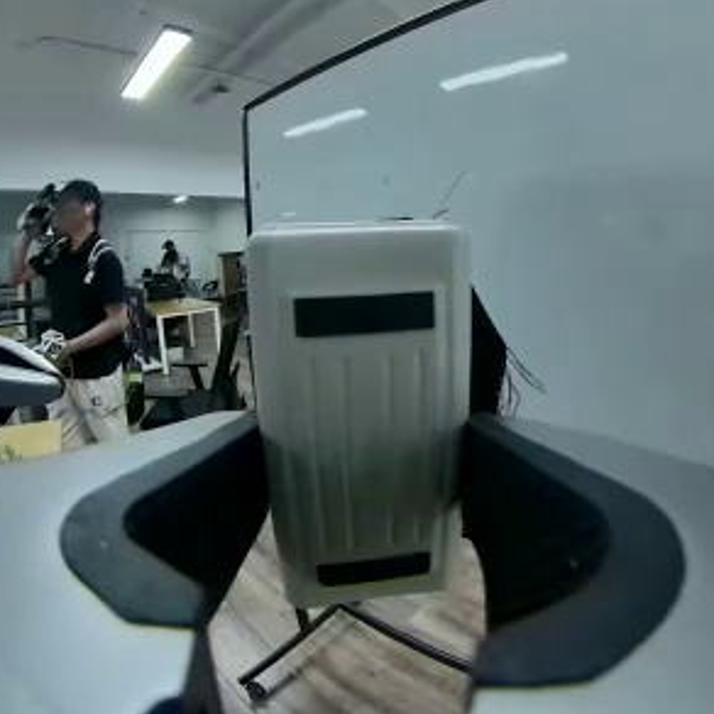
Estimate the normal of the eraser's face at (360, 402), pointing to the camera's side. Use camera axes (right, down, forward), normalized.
x=0.08, y=0.32, z=-0.94
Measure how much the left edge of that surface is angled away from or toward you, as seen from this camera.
5° toward me.
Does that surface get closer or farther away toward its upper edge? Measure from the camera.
Closer.
